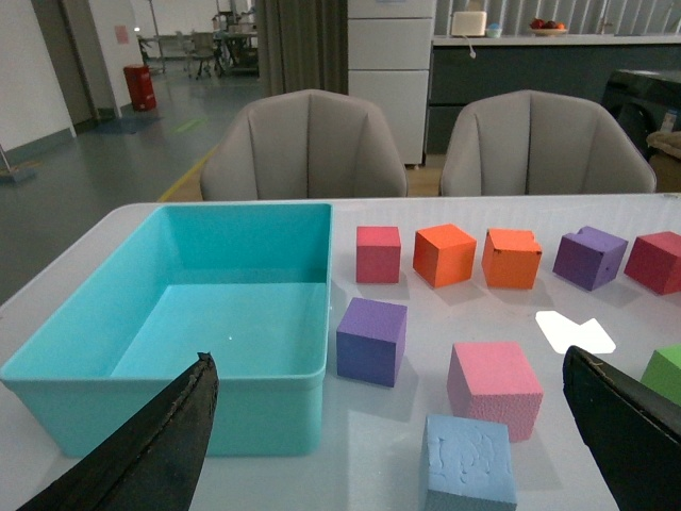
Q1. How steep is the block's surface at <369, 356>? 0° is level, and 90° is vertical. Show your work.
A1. Normal (right, down, forward): [-0.26, 0.52, -0.81]
Up: [-0.01, -0.88, -0.48]
Result: 86 deg.

